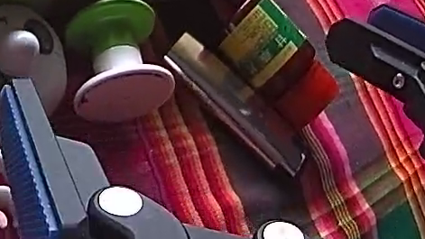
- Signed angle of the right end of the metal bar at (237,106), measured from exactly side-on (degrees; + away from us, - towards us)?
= 7
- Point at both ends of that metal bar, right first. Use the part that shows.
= (299,170) and (172,43)
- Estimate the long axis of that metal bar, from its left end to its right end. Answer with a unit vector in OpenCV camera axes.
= [0.72, 0.69, 0.10]
